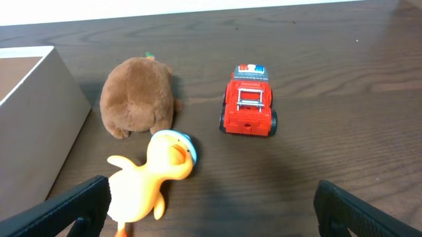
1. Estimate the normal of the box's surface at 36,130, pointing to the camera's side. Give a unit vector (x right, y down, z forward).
x=1.00, y=-0.02, z=0.02
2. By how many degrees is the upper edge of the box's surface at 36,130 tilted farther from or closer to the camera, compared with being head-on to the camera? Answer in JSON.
{"direction": "farther", "degrees": 1}
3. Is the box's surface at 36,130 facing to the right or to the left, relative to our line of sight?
right
